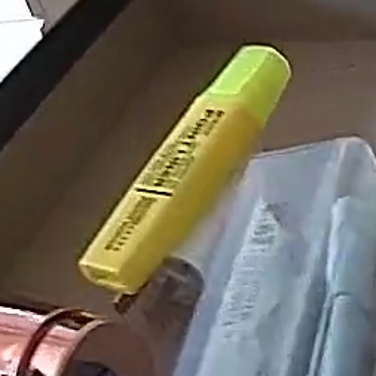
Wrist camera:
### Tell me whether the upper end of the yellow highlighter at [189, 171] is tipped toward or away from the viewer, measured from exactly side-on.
Away

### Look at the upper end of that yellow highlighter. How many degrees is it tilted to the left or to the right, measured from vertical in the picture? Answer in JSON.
{"direction": "right", "degrees": 36}

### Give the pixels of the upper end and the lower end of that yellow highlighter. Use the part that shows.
[278, 51] and [102, 292]

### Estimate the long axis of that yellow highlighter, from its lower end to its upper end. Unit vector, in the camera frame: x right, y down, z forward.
x=0.52, y=-0.72, z=0.46

